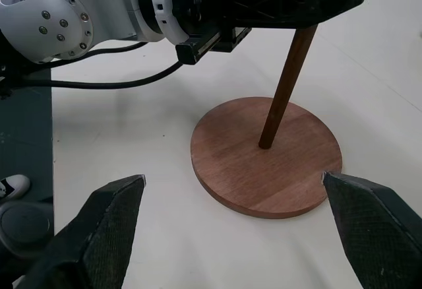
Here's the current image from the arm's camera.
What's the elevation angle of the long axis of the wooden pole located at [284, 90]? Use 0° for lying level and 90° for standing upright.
87 deg.

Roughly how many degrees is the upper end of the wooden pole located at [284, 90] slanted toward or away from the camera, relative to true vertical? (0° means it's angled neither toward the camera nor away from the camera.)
0 deg.

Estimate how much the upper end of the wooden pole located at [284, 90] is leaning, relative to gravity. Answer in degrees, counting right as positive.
3

